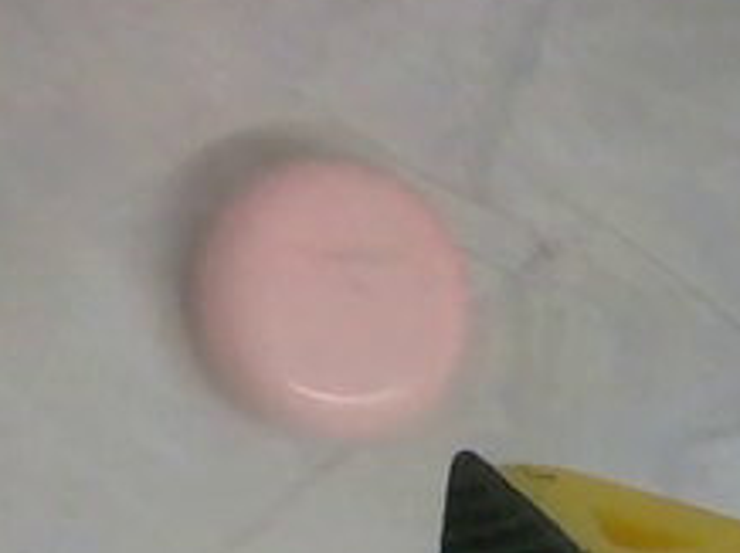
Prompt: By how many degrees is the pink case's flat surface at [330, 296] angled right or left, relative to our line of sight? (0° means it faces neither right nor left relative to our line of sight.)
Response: 22 degrees right

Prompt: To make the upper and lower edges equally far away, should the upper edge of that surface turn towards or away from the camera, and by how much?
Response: turn it 8 degrees towards the camera

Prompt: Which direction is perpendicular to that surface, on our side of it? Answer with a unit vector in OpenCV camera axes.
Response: [0.40, -0.14, -0.91]

